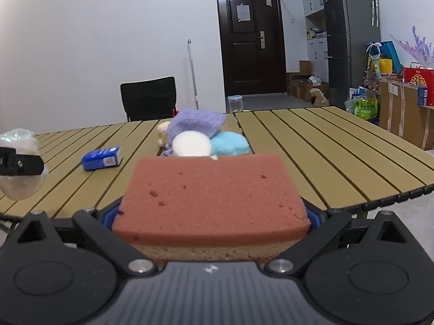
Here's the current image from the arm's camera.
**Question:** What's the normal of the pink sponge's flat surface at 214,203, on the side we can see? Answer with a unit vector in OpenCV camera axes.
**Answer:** [0.02, -0.80, -0.60]

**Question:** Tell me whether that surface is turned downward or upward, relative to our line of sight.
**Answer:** up

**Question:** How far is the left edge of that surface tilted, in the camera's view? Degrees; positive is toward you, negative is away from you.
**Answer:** 1

